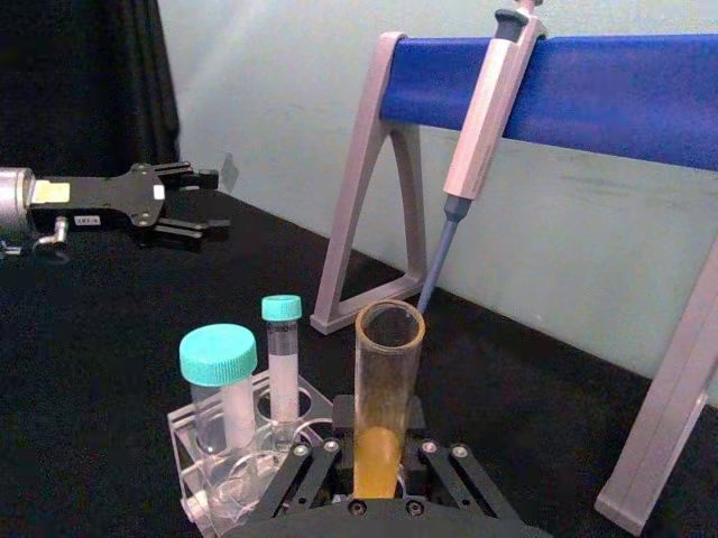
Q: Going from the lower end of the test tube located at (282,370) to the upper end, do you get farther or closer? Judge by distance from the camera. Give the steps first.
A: Ends: upper (280,295); lower (285,450)
Axis, lower to upper (right, down, forward): [-0.01, -1.00, -0.10]
Result: Closer.
